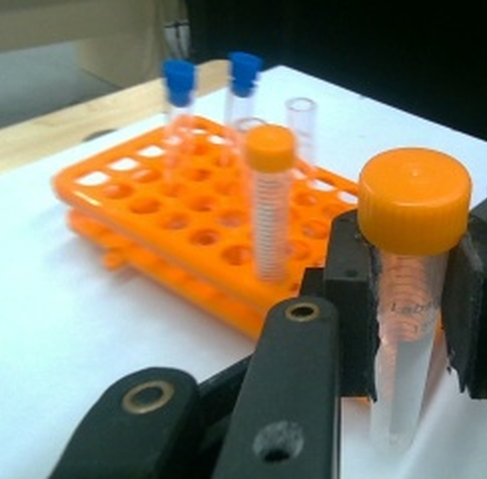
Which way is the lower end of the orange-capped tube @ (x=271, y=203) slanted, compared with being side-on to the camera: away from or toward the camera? Away.
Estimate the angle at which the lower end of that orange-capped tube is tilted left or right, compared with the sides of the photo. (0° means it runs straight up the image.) 0 degrees.
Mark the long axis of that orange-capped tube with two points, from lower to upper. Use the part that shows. (x=271, y=280) and (x=270, y=124)
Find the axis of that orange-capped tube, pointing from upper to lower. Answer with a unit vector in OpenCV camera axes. [0.05, 0.67, 0.74]
